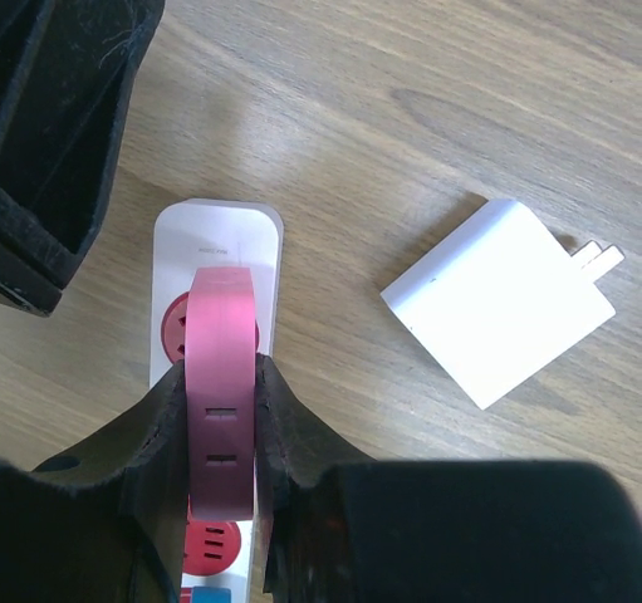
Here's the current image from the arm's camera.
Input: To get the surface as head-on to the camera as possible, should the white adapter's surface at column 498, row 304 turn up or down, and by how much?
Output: turn it up by 14 degrees
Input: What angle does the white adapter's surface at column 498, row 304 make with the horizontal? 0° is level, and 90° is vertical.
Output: 0 degrees
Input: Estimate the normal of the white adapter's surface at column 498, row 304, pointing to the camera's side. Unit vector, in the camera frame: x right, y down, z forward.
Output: x=0.04, y=0.23, z=-0.97
